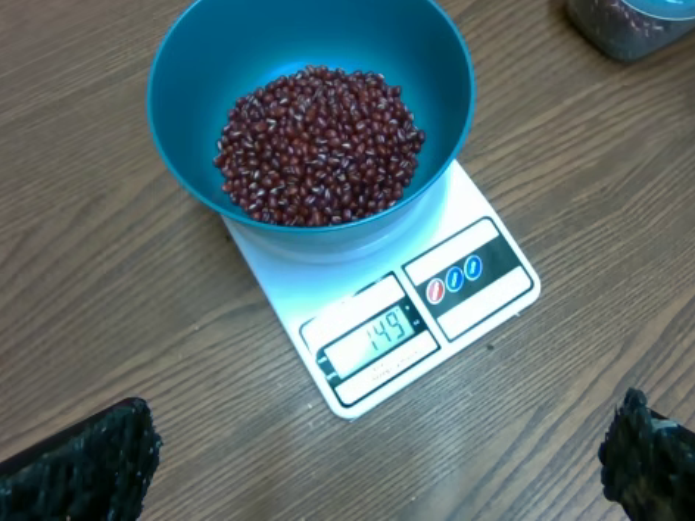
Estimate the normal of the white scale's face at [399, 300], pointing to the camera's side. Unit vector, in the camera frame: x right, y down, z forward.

x=-0.01, y=-0.24, z=-0.97

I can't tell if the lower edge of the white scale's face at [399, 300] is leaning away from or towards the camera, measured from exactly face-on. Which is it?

towards

